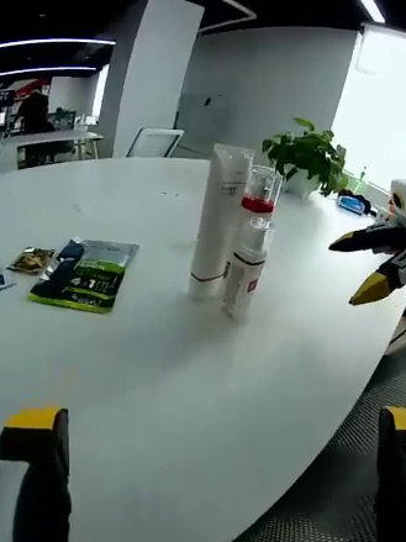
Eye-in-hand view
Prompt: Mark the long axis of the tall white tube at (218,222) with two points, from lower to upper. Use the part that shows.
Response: (202,299) and (234,146)

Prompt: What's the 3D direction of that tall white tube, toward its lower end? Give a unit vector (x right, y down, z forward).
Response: (-0.15, 0.85, 0.51)

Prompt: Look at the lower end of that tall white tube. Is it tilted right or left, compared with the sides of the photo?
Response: Left.

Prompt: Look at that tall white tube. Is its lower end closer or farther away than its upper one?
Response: Farther away.

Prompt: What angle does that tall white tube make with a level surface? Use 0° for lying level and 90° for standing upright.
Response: 88 degrees.

